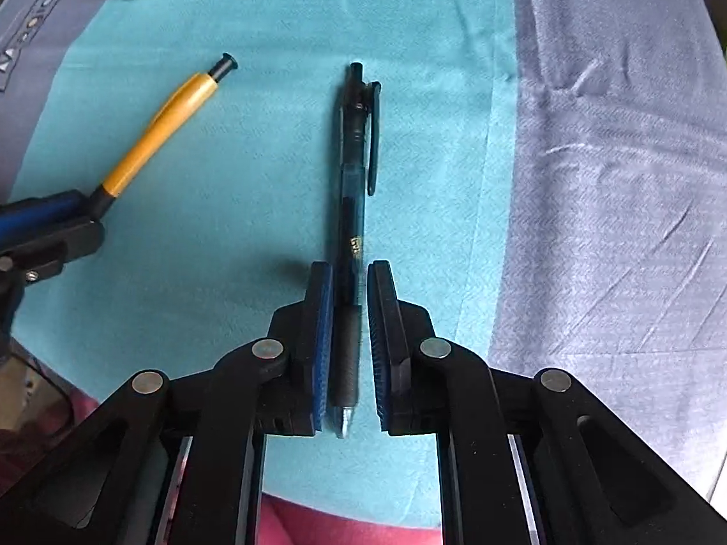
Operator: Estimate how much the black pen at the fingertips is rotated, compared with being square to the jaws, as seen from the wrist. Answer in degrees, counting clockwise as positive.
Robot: 5
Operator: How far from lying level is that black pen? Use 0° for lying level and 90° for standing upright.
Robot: 2 degrees
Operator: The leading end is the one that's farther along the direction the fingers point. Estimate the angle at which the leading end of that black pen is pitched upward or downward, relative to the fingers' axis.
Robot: up by 52 degrees
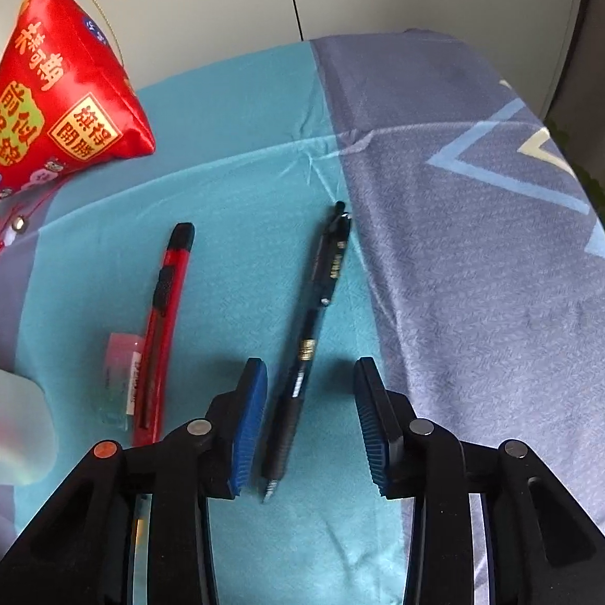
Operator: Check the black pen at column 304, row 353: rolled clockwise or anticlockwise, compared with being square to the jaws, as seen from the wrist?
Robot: clockwise
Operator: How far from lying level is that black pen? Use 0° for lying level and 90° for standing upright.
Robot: 1 degree
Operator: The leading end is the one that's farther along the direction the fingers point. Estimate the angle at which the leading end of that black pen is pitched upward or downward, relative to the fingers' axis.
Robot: up by 53 degrees
